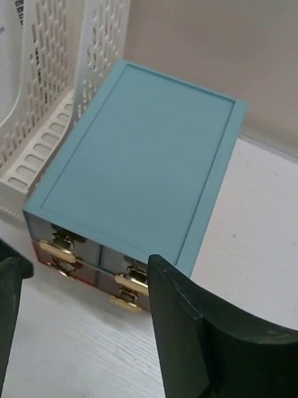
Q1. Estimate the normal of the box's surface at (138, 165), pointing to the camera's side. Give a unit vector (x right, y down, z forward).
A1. (0.17, -0.49, -0.85)

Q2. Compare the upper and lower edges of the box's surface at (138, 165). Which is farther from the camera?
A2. upper

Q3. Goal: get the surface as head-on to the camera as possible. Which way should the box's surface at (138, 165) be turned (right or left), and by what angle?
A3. turn it left by 10 degrees

